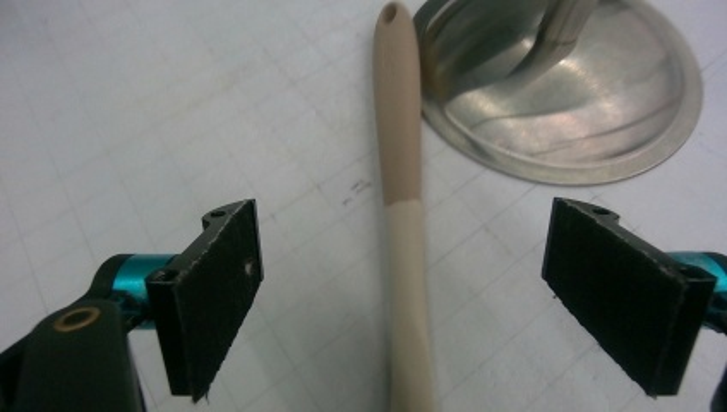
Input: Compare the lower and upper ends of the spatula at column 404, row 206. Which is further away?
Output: upper
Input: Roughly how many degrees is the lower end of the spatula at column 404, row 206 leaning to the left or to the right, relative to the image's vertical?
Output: right by 3°
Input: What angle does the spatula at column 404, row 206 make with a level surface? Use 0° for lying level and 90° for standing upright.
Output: 7°
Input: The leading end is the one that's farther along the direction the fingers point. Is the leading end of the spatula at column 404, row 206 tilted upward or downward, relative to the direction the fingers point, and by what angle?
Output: up by 55°
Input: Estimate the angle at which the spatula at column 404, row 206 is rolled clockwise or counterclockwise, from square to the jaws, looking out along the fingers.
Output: CCW by 2°
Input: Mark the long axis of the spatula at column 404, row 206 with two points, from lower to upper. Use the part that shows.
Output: column 415, row 411 and column 392, row 2
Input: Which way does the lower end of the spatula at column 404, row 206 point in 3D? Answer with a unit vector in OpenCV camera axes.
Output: [0.02, 0.95, -0.31]
